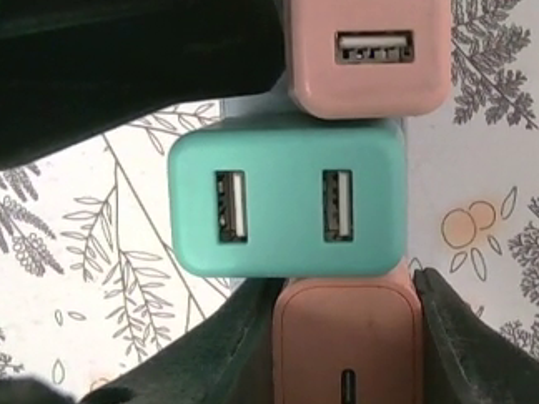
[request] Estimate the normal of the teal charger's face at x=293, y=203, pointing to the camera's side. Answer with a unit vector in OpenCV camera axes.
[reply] [-0.17, 0.19, -0.97]
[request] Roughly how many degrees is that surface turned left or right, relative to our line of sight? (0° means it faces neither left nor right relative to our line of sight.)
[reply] Left by 8°.
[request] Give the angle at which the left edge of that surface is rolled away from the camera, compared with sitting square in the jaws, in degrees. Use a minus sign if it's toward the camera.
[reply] 2
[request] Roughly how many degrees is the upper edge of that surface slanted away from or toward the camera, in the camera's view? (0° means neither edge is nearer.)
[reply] Toward by 11°.
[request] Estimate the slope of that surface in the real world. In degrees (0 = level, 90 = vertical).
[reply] 1°.
